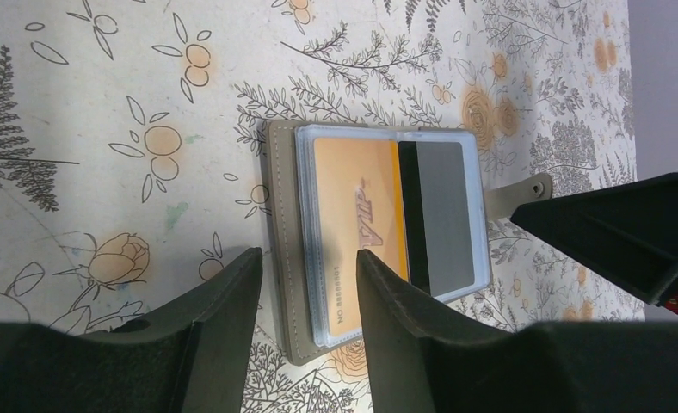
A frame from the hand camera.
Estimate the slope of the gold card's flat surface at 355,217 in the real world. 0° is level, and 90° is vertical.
1°
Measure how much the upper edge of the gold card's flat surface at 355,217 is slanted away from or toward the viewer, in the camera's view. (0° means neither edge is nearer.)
1° away from the viewer
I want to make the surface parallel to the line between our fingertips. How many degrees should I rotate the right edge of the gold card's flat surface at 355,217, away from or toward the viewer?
turn it 36° toward the viewer
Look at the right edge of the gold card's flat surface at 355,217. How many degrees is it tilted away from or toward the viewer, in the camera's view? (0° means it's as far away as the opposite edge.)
43° away from the viewer
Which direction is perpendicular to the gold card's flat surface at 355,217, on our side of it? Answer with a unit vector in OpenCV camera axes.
(0.65, -0.04, -0.76)
